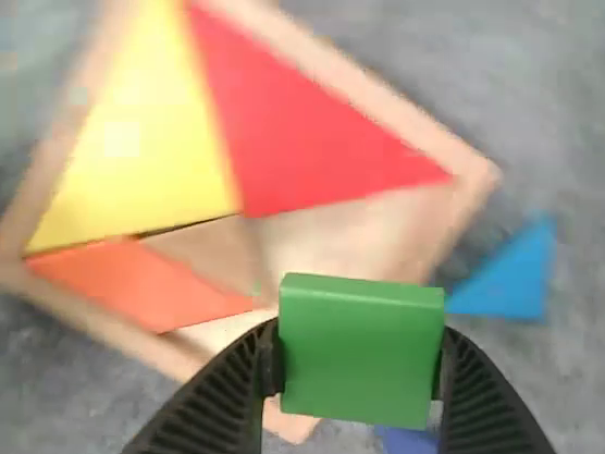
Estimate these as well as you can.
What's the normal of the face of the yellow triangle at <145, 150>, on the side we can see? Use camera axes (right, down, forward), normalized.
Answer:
(-0.09, 0.19, -0.98)
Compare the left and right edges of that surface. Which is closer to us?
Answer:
the right edge
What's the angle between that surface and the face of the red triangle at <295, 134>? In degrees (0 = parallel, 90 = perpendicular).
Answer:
2°
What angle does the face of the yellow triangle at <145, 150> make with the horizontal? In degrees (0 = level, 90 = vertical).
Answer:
2°
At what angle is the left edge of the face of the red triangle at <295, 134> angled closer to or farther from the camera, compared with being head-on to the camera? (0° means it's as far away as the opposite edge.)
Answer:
4° farther from the camera
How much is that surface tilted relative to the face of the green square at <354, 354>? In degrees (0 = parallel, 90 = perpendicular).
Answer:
12°
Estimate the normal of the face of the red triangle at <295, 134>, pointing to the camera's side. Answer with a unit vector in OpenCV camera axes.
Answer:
(-0.05, 0.18, -0.98)
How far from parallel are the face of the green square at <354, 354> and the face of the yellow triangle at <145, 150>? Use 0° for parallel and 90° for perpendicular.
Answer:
10°
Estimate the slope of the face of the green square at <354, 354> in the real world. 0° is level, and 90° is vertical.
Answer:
12°
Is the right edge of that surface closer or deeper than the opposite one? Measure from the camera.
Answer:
closer
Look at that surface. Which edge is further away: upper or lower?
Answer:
the lower edge
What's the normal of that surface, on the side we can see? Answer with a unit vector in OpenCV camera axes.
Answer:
(-0.23, 0.29, -0.93)
